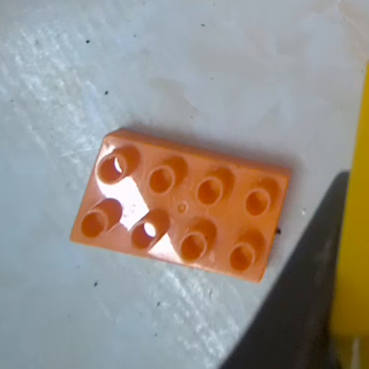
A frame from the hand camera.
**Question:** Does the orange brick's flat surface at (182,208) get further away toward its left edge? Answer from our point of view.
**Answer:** Yes.

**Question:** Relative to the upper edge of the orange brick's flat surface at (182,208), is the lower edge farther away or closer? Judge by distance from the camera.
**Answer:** Farther away.

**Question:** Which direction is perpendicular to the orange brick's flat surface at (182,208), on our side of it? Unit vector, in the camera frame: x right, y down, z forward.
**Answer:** x=-0.26, y=0.14, z=-0.95

